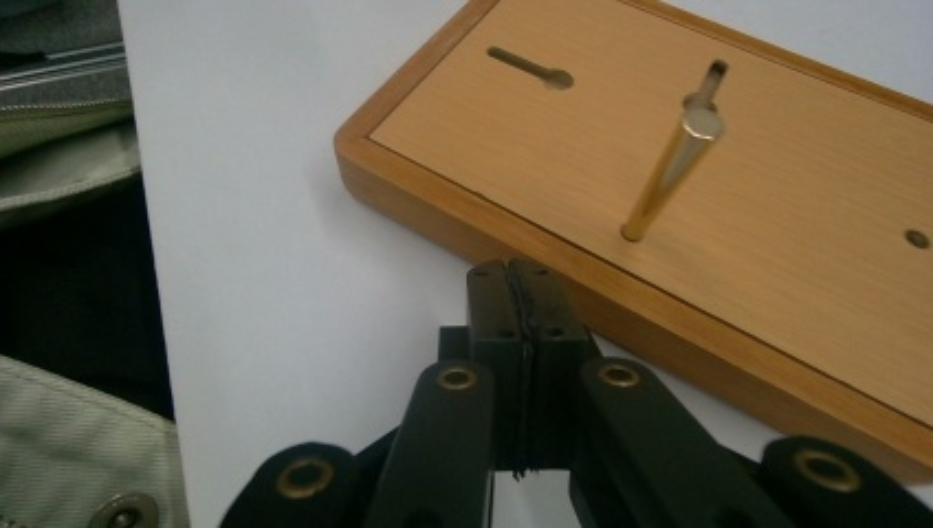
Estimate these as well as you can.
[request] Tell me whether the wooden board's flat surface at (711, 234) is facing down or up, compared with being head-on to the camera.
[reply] Up
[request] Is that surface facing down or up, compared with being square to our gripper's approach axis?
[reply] Up
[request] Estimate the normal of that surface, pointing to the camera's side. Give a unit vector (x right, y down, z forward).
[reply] (0.03, -0.46, -0.89)
